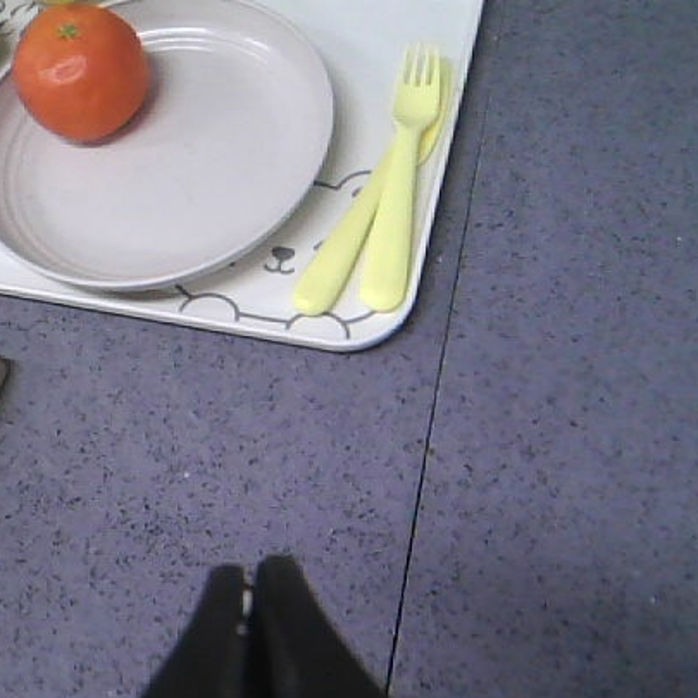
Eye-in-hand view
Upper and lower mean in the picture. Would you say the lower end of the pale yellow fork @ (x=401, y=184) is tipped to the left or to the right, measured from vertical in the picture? Left.
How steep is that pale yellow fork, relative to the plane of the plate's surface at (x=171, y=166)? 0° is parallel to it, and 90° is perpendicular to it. 1 degree.
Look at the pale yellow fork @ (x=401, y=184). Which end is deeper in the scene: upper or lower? Upper.
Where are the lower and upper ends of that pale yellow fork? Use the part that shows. (x=379, y=311) and (x=425, y=45)
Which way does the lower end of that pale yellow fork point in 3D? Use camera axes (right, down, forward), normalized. (-0.16, 0.88, -0.45)
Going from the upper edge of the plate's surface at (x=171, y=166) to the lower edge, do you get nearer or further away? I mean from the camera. Nearer.
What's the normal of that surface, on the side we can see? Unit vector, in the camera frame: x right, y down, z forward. (-0.04, -0.48, -0.88)
